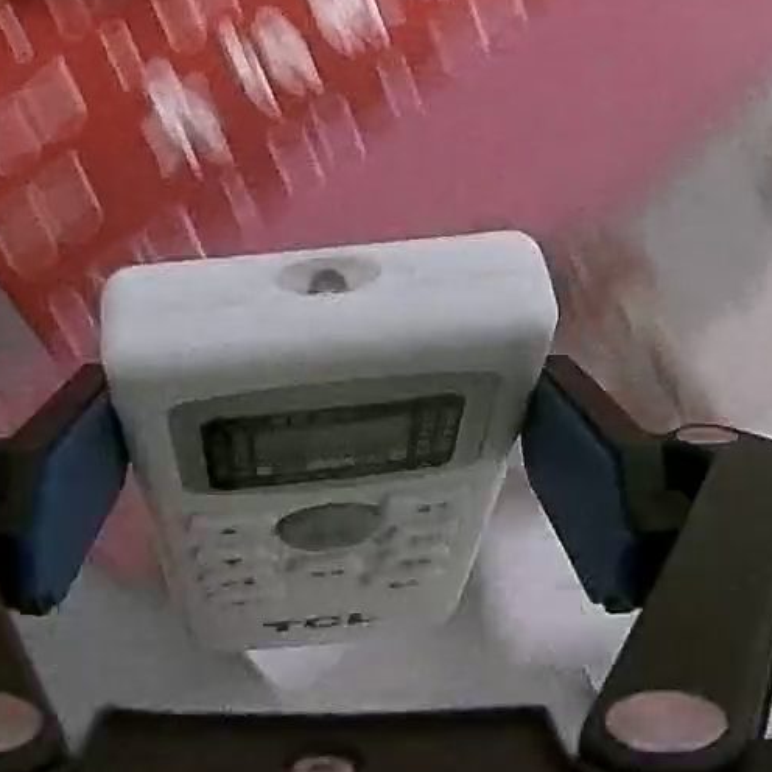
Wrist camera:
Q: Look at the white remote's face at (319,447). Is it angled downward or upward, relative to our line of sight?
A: Down.
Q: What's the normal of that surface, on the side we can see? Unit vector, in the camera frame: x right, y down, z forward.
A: (0.14, 0.79, -0.59)
